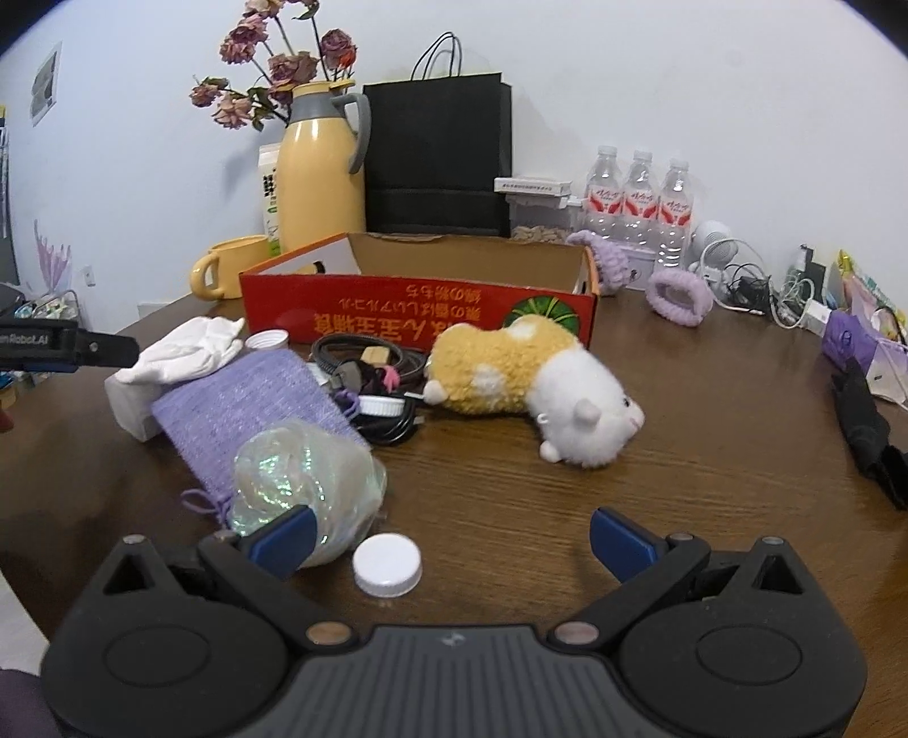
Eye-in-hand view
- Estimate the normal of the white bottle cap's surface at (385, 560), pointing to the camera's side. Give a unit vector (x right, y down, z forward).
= [0.01, -0.82, -0.58]
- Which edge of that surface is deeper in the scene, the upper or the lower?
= Upper
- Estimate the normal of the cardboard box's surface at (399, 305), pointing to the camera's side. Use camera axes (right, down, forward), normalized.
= [-0.25, 0.47, -0.85]
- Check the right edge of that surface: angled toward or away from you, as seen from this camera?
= Toward
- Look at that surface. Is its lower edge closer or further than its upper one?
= Further
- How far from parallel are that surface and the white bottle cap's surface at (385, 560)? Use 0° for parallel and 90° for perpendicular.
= 84°
